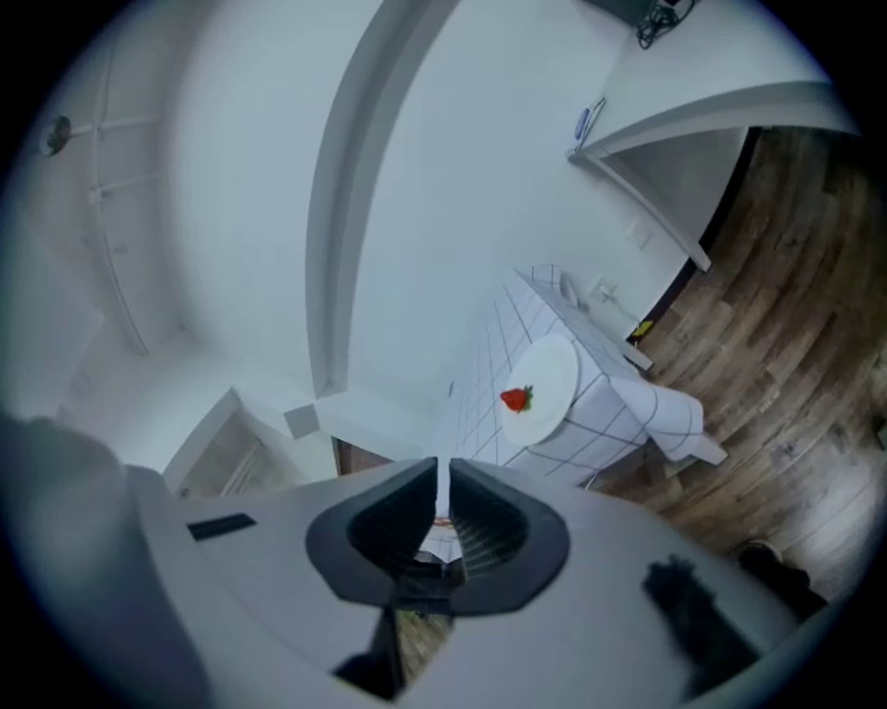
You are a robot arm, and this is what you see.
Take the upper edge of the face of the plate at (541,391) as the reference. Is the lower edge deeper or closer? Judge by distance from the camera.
closer
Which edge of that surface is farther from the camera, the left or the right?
the left edge
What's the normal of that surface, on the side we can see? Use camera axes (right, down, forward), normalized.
x=-0.92, y=-0.37, z=-0.13
